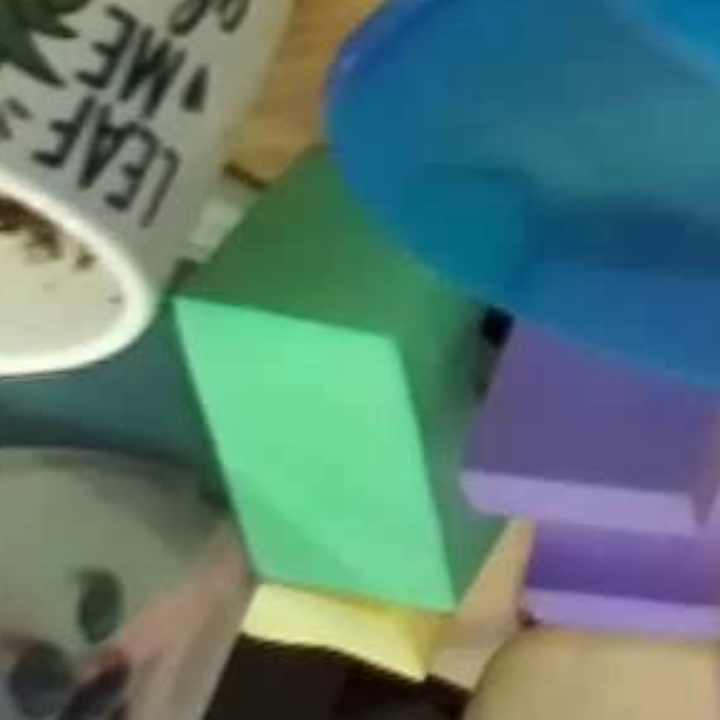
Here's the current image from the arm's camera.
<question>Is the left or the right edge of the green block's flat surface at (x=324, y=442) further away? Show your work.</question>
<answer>Normal (right, down, forward): [-0.51, 0.69, -0.52]
Result: left</answer>
